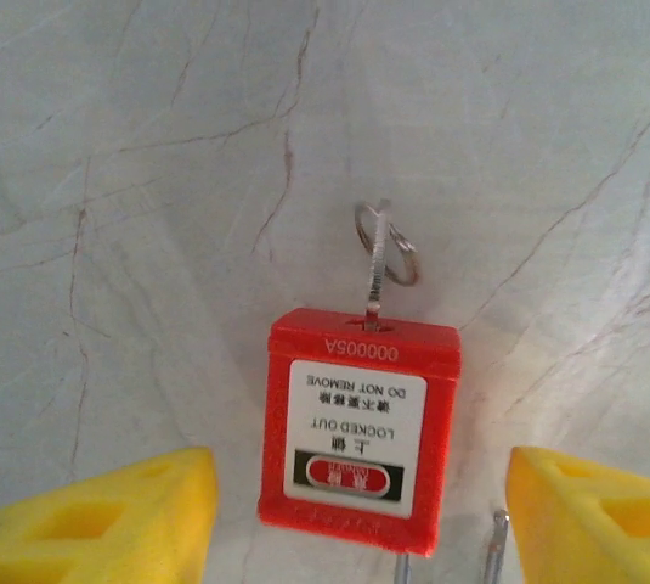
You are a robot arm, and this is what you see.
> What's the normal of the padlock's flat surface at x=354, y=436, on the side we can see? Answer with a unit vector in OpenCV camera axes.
x=-0.17, y=0.10, z=-0.98
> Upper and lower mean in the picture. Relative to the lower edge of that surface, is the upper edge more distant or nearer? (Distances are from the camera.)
Nearer
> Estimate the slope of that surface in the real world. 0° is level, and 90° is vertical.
3°
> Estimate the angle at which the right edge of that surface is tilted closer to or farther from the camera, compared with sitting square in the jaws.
6° closer
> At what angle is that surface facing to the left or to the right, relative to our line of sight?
7° left
